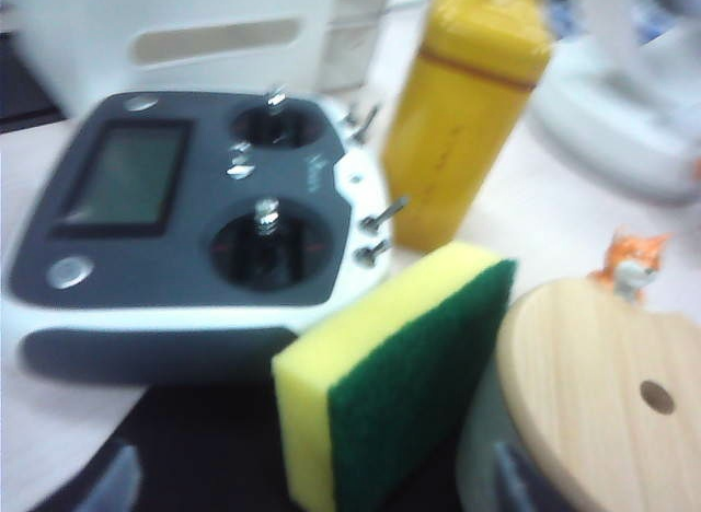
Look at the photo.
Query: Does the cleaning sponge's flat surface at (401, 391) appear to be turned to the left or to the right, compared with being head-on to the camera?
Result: to the right
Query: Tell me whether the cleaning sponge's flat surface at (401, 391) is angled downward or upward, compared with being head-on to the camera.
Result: downward
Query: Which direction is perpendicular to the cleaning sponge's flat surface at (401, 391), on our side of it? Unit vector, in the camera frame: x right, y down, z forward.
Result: (0.67, 0.35, -0.65)
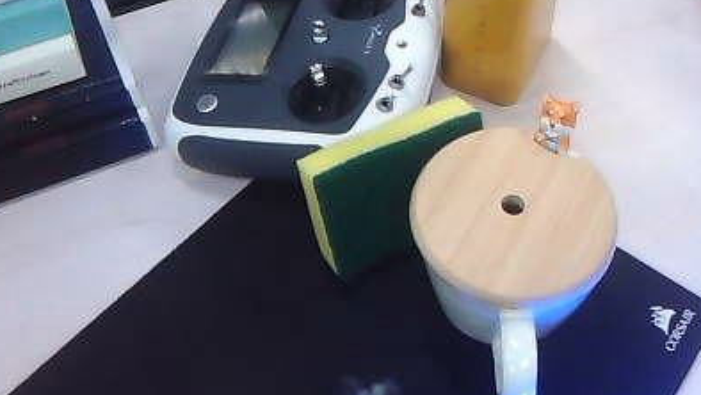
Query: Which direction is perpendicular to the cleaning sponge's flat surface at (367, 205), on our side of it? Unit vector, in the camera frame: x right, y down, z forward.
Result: (0.37, 0.51, -0.78)
